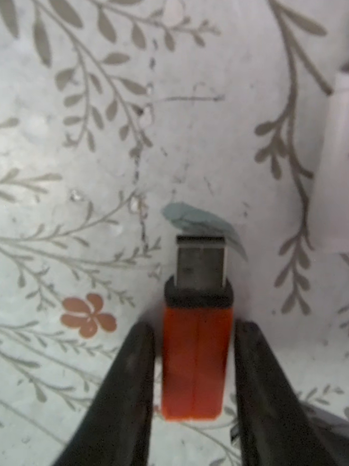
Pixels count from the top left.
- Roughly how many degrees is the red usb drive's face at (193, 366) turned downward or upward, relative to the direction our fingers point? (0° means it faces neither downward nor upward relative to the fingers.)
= upward by 9°
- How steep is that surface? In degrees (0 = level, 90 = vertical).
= 3°
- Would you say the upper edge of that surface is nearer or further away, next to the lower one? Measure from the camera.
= nearer
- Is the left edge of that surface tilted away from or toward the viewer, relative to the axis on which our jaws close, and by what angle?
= toward the viewer by 4°
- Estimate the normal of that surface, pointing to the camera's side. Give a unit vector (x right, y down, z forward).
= [0.02, 0.51, -0.86]
